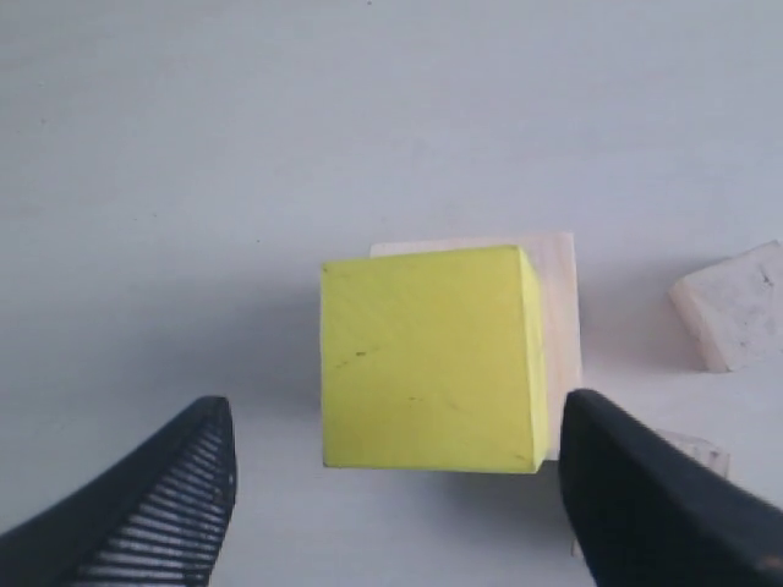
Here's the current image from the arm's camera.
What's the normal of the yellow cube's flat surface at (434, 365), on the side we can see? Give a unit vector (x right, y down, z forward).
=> (-0.31, -0.07, -0.95)
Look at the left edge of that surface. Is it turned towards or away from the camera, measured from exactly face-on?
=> Away from the camera.
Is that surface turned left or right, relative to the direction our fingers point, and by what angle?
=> Left by 22°.
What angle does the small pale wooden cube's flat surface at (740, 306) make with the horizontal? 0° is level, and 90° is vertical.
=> 1°.
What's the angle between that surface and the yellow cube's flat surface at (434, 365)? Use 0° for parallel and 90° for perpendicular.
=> 1°.
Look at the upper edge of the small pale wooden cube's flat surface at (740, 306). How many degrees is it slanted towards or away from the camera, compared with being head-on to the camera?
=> Away from the camera by 4°.
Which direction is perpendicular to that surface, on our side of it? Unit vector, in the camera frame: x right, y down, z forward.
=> (-0.31, -0.09, -0.95)
